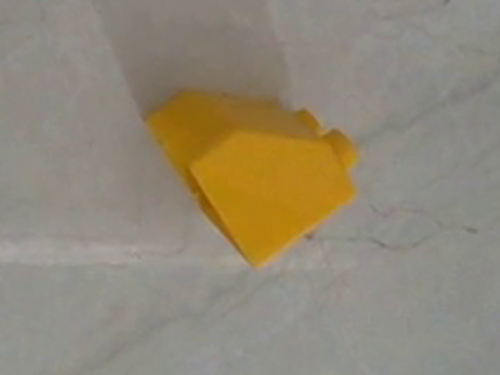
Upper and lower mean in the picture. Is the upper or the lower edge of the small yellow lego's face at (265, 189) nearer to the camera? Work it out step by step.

Normal (right, down, forward): [0.38, 0.38, -0.84]
Result: The upper edge

